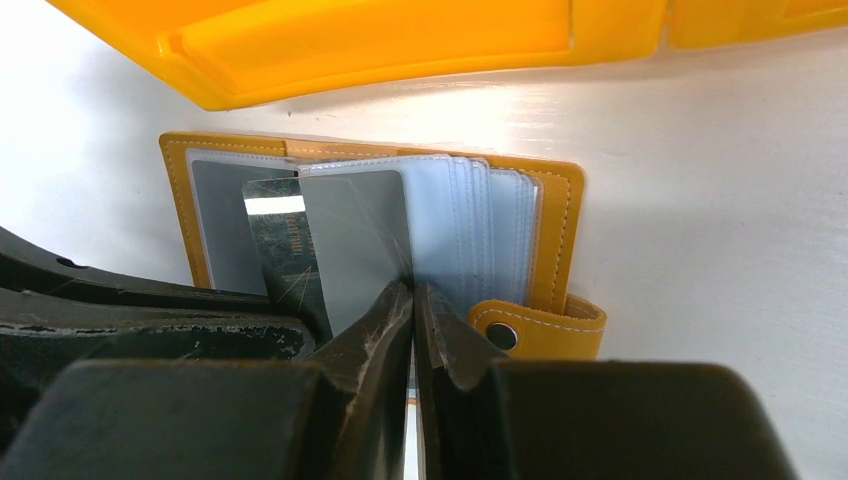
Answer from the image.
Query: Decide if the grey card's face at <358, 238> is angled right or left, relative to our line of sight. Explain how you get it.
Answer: Normal (right, down, forward): (-0.20, 0.32, -0.93)
Result: left
